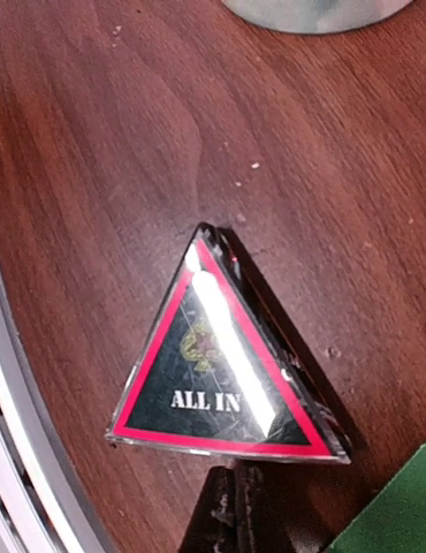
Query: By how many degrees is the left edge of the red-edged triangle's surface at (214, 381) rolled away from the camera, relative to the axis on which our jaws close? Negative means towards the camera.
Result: 18
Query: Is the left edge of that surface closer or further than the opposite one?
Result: Further
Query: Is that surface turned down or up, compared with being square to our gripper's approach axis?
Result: Up
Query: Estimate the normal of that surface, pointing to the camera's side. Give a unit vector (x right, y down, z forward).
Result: x=-0.37, y=-0.04, z=-0.93
